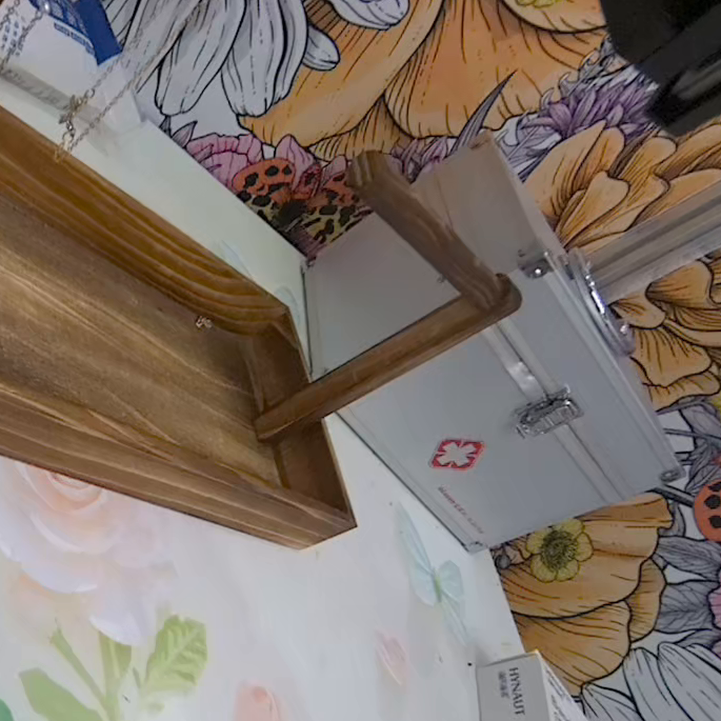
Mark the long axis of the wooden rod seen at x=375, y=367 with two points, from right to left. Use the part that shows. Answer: x=516, y=286 and x=256, y=435
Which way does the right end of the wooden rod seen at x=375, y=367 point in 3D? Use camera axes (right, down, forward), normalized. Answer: [0.84, -0.47, -0.27]
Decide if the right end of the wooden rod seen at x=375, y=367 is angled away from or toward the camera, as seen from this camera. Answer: toward
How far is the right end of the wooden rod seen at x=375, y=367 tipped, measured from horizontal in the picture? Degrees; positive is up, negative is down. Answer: 30
